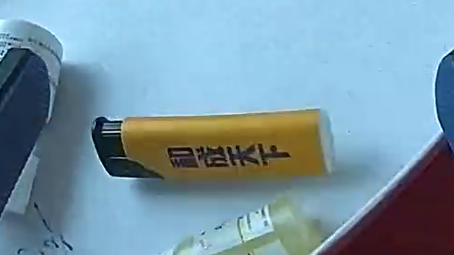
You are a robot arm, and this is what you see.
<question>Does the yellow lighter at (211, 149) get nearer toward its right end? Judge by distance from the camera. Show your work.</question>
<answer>Ends: right (330, 142); left (92, 149)
Axis, left to right (right, down, forward): x=0.95, y=-0.05, z=-0.31
Result: yes</answer>
